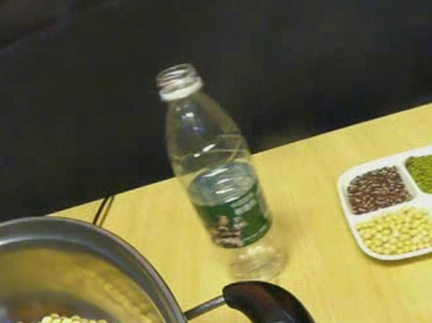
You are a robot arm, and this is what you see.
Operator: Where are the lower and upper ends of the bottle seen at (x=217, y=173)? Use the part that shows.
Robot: (x=266, y=280) and (x=171, y=66)
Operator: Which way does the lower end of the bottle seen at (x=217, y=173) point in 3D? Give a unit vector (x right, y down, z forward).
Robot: (0.33, 0.87, 0.37)
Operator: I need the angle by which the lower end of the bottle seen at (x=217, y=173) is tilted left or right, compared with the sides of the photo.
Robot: 24 degrees right
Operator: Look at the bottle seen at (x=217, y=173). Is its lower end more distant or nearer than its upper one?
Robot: More distant
